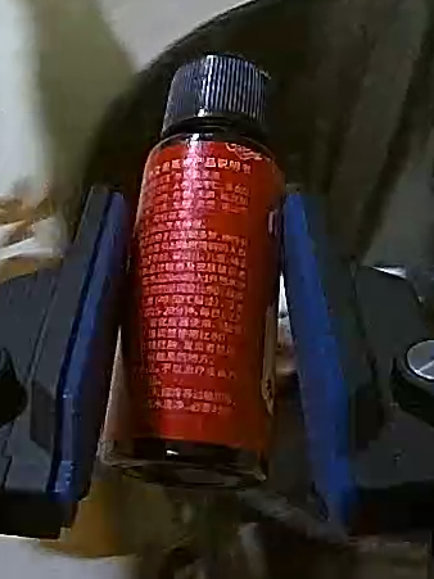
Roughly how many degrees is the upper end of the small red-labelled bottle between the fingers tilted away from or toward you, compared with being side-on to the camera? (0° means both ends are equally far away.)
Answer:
away by 25 deg
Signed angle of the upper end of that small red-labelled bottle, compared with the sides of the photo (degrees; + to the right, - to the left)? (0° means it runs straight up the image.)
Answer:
3
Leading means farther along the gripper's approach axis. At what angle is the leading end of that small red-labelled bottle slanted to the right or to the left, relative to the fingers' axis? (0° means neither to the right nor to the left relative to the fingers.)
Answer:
right by 4 deg
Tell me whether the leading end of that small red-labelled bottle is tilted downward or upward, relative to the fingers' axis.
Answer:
up
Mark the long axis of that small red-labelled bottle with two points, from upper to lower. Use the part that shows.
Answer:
(x=219, y=55) and (x=194, y=486)
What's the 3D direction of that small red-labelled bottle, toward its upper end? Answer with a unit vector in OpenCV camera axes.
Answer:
(0.05, -0.93, 0.38)
